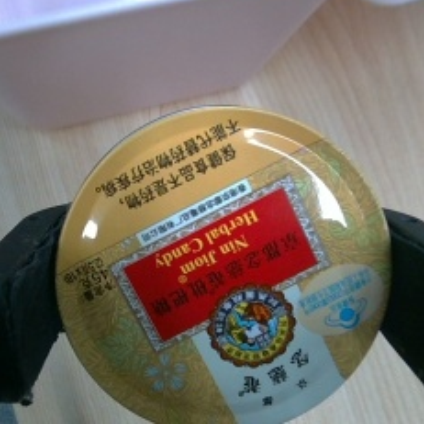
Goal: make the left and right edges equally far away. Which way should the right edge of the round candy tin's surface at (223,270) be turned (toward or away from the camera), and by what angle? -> Turn it 8° toward the camera
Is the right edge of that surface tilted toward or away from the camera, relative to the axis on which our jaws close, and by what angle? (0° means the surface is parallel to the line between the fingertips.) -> 2° away from the camera
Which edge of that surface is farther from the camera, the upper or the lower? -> The lower edge
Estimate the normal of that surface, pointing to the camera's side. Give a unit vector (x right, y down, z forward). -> (0.12, 0.10, -0.99)
